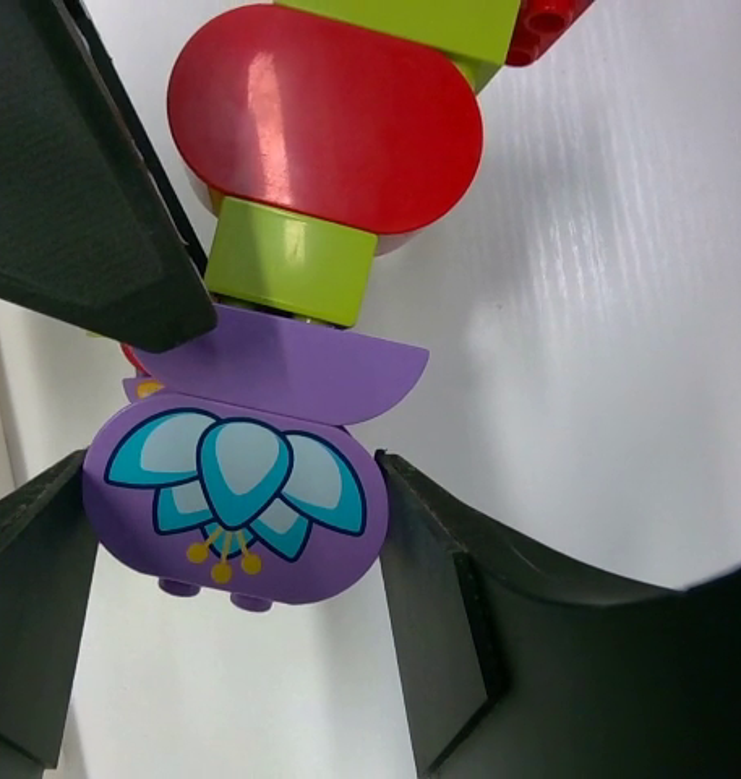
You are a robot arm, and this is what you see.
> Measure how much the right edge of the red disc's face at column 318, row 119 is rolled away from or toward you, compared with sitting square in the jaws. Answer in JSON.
{"direction": "away", "degrees": 1}
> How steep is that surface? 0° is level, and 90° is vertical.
20°
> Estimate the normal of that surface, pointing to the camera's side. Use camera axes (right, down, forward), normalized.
x=0.18, y=0.03, z=-0.98
